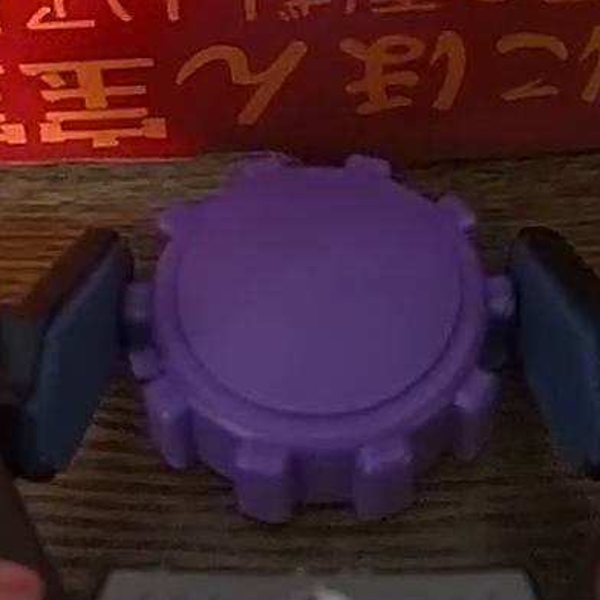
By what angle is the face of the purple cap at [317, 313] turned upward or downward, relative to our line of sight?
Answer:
35° up
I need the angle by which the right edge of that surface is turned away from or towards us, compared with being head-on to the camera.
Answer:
2° towards
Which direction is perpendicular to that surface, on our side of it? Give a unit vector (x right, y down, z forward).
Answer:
x=-0.04, y=-0.59, z=-0.81
